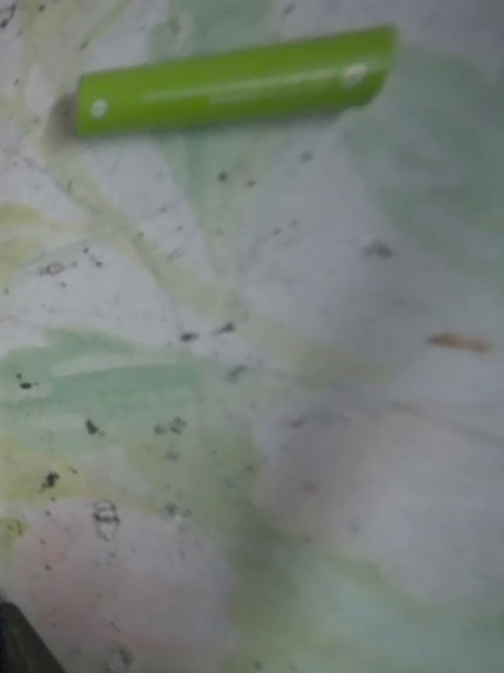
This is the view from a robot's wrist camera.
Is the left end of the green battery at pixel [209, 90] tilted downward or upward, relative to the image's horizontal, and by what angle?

downward by 8°

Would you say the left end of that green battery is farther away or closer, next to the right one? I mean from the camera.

closer

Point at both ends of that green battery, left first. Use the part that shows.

[75, 109] and [392, 63]

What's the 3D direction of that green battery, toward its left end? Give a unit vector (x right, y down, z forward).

[-0.95, -0.07, -0.32]

